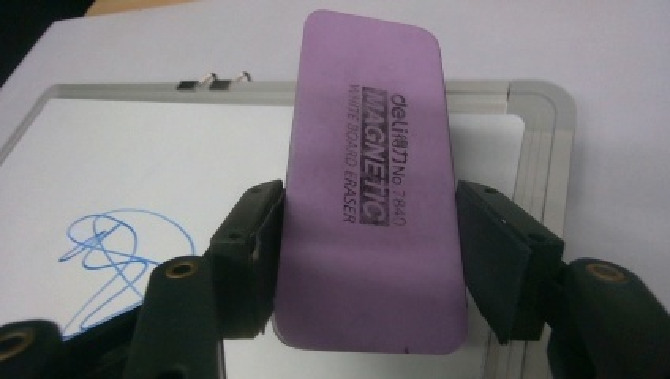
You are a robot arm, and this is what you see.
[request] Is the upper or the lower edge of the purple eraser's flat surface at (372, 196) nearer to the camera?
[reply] The lower edge.
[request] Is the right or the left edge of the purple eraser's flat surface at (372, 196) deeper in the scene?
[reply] The right edge.
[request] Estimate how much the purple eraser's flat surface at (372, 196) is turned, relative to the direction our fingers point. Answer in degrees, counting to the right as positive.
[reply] 6
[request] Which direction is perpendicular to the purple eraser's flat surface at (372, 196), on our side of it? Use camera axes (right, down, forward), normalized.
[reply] [0.09, -0.34, -0.94]
